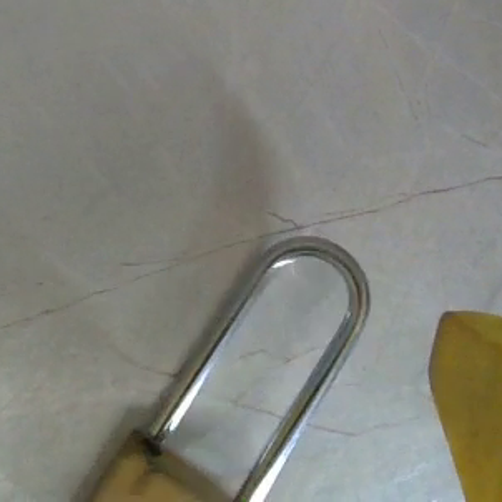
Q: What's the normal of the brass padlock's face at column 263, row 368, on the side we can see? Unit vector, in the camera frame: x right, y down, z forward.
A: x=0.34, y=0.31, z=-0.89
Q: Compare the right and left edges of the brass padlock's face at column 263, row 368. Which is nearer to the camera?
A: Left
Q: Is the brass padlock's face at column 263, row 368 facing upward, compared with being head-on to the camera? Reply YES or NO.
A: NO
